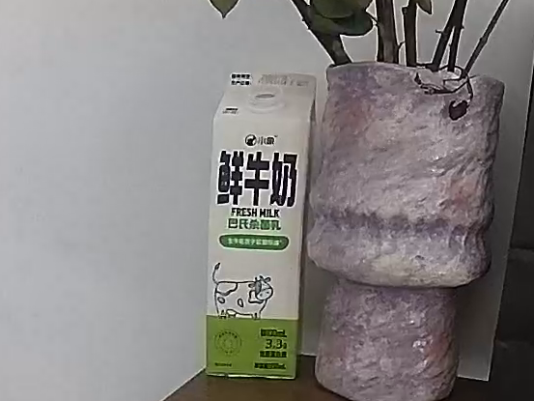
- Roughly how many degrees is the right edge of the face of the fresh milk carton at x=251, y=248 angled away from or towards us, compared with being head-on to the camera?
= 9 deg towards us
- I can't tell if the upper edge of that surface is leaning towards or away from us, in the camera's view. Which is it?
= towards us
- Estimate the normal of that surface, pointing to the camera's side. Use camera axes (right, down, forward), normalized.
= (-0.13, 0.10, -0.99)
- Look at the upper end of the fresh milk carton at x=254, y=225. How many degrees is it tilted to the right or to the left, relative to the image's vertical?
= 4 deg to the right
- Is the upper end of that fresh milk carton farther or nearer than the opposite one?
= nearer
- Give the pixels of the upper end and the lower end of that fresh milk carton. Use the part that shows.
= x=267, y=73 and x=247, y=379
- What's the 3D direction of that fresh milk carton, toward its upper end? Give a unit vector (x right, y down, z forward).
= (0.06, -0.99, -0.10)
